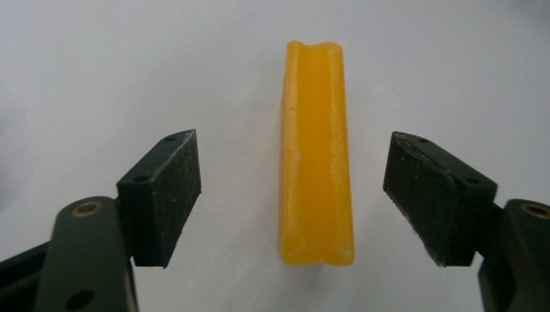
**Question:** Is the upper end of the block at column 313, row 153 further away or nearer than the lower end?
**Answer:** further away

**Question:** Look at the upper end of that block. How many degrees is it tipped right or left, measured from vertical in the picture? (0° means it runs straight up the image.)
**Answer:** 1 degree left

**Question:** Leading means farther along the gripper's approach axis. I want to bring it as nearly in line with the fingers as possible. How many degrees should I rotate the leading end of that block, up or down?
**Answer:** turn it 52 degrees down

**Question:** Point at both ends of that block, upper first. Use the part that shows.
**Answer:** column 311, row 40 and column 315, row 265

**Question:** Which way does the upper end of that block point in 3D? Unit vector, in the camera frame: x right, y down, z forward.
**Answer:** [0.03, -0.94, 0.34]

